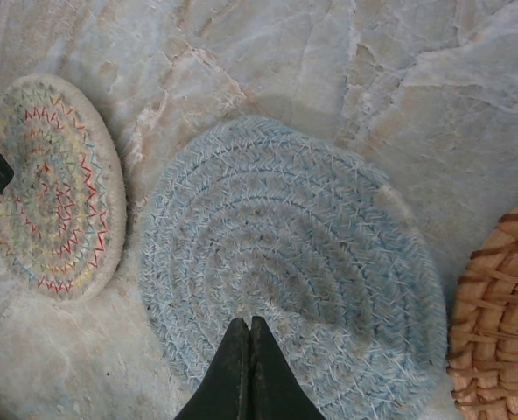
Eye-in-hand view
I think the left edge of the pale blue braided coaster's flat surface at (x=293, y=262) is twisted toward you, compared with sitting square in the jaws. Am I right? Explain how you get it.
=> Normal (right, down, forward): (-0.46, 0.14, -0.88)
Line between the fingertips: (1.00, -0.01, 0.03)
Result: No
